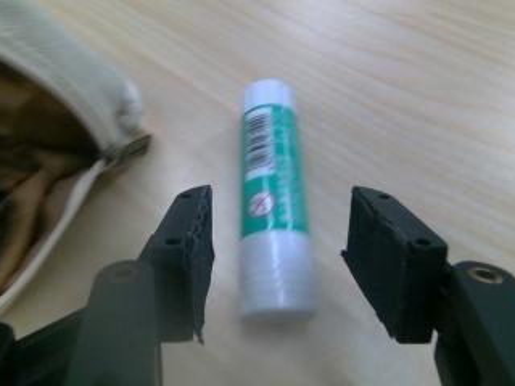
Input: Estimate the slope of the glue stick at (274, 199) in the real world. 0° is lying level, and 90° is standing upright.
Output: 5 deg
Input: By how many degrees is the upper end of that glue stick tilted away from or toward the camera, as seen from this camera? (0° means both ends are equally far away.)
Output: 37 deg away from the camera
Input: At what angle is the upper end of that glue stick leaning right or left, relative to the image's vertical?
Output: 2 deg left
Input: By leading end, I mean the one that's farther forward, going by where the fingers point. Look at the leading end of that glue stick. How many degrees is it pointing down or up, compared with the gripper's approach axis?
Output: 38 deg up
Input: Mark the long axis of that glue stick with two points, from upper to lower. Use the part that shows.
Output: (269, 79) and (279, 321)
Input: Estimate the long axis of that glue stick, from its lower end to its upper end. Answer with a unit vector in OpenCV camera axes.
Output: [-0.01, -0.83, 0.56]
